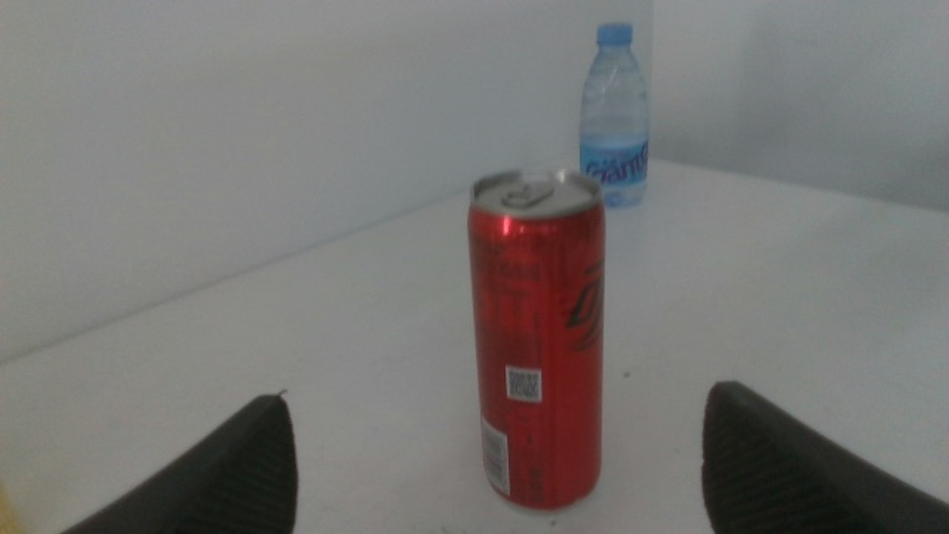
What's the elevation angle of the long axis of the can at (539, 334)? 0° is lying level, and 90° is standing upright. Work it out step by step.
Ends: lower (544, 508); upper (534, 171)
Axis, upper to lower (right, down, forward): x=0.07, y=0.88, z=0.48
Up: x=-0.08, y=-0.90, z=-0.42
Result: 87°

